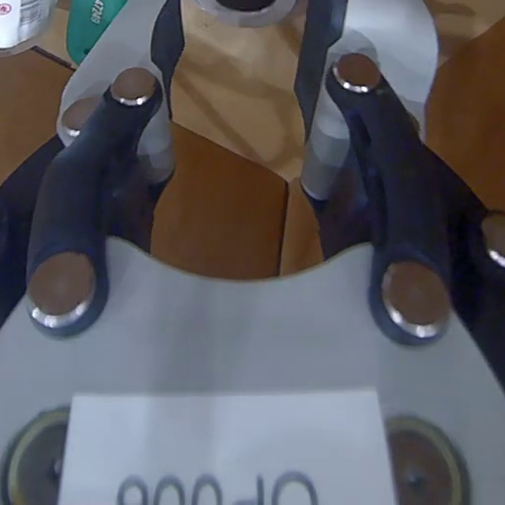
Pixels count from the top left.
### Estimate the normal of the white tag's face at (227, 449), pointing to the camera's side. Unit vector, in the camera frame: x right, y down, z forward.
x=0.01, y=-0.20, z=-0.98

